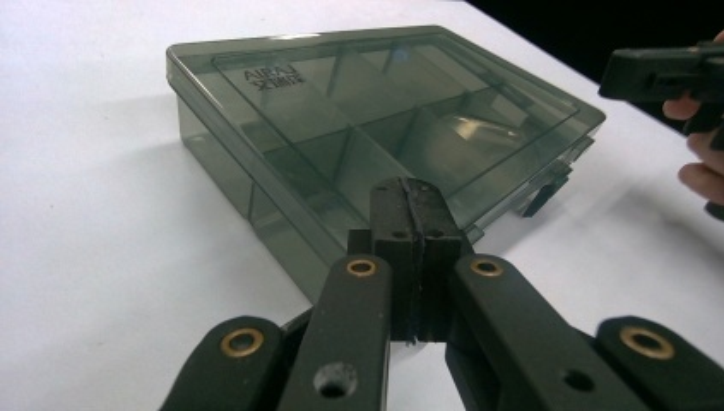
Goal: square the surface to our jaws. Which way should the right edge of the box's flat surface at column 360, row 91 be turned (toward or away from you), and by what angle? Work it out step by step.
Normal (right, down, forward): x=0.28, y=-0.69, z=-0.67
Line between the fingertips: x=1.00, y=0.00, z=0.00
Result: Turn it 16 deg toward me.

